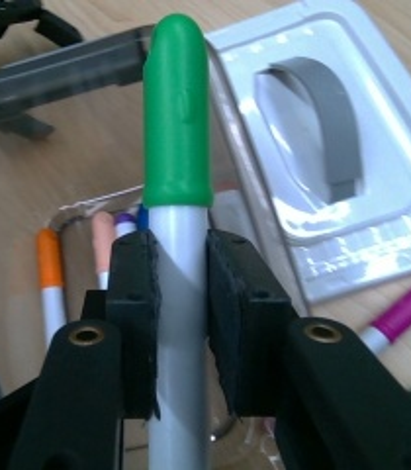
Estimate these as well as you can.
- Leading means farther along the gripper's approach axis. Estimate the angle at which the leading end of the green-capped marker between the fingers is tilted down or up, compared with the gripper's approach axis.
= 65° up.
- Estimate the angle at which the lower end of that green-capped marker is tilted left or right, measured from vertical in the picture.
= 1° left.
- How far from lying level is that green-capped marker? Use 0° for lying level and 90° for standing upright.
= 13°.
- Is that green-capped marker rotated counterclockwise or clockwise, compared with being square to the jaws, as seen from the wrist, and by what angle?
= 2° clockwise.
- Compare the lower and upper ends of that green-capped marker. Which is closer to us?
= The lower end.
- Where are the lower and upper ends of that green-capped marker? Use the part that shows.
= (175, 206) and (179, 14)
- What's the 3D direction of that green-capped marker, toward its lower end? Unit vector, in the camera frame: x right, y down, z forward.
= (-0.01, 0.99, -0.13)
